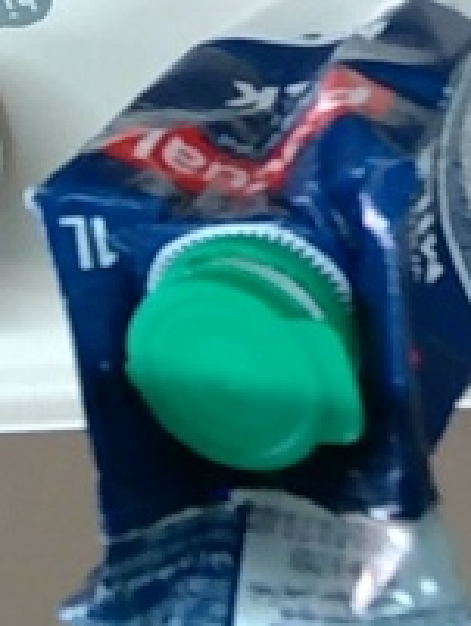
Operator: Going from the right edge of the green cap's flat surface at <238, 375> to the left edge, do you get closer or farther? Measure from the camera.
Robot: Farther.
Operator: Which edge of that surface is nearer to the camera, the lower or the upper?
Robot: The upper edge.
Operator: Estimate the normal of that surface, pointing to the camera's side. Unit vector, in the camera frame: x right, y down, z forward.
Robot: x=-0.36, y=0.46, z=-0.81
